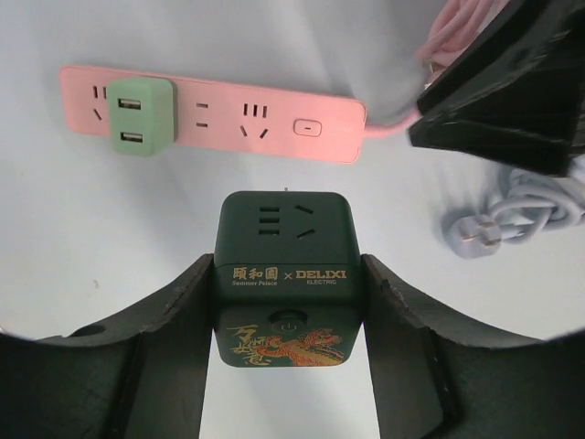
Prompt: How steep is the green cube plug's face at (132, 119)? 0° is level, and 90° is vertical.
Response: 2°

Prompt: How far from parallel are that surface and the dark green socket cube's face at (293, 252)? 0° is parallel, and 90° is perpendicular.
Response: 65°

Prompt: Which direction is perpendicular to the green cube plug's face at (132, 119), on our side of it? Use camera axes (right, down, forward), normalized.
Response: x=0.00, y=0.36, z=-0.93

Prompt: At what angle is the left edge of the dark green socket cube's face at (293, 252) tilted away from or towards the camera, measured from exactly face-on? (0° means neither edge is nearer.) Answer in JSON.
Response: {"direction": "towards", "degrees": 3}

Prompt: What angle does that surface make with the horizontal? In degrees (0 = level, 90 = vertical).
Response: 63°

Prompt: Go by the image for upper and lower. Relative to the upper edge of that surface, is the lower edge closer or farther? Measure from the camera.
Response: Closer

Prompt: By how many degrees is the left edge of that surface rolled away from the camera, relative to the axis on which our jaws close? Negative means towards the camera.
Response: -3

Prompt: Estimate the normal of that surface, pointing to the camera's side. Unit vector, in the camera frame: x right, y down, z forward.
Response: x=0.04, y=-0.69, z=-0.73

